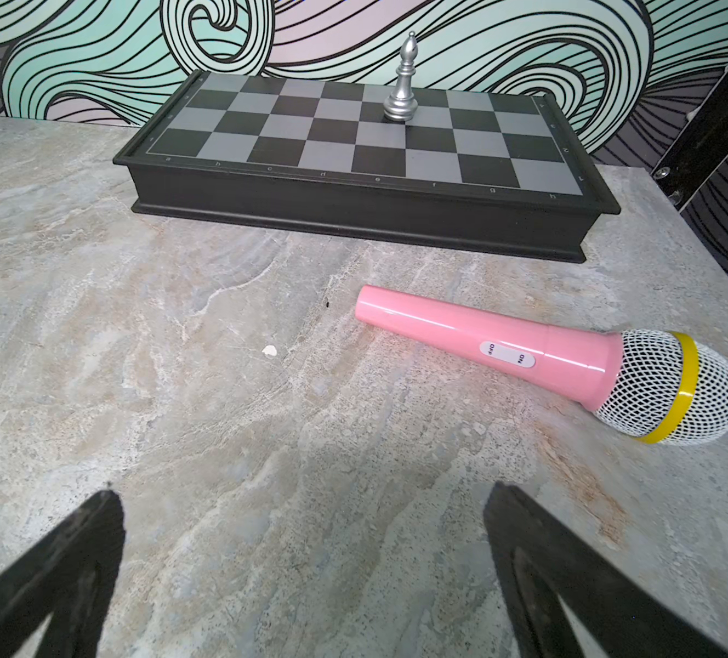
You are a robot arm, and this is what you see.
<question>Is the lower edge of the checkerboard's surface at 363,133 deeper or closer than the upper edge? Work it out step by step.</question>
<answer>Normal (right, down, forward): (0.14, -0.63, -0.76)
Result: closer</answer>
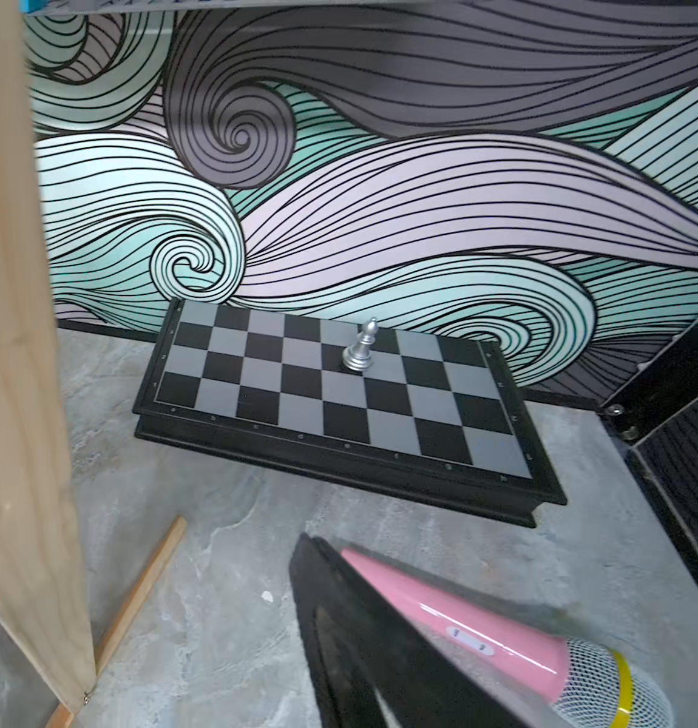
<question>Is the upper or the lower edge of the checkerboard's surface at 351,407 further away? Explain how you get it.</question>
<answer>Normal (right, down, forward): (0.27, -0.70, -0.66)
Result: upper</answer>
